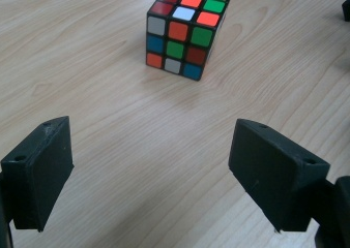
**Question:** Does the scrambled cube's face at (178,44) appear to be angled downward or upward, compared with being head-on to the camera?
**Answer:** Down.

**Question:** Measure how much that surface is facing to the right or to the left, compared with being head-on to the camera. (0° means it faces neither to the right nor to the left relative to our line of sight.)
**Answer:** Left by 20 deg.

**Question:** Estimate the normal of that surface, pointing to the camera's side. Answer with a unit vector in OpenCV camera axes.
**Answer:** x=-0.32, y=0.76, z=-0.57

